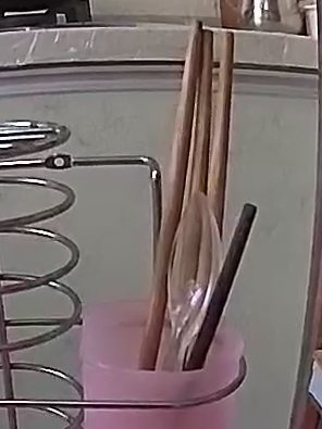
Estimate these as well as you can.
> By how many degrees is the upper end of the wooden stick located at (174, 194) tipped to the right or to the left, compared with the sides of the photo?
right by 9°
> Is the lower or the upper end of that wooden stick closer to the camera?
lower
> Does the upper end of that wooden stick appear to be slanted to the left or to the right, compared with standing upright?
right
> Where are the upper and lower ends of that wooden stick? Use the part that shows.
(197, 19) and (143, 370)
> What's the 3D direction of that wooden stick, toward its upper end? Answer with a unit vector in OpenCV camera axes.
x=0.17, y=-0.98, z=0.12
